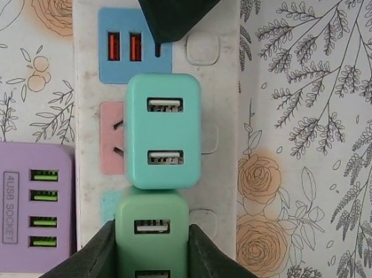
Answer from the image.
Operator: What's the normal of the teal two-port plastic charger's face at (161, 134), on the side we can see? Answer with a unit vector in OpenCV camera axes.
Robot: (0.18, -0.06, -0.98)
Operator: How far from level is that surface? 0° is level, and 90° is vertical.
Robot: 1°.
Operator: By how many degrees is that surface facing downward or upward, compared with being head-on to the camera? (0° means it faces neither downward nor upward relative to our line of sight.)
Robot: 4° upward.
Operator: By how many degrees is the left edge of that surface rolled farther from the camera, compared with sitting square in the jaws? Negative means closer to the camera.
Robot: -6
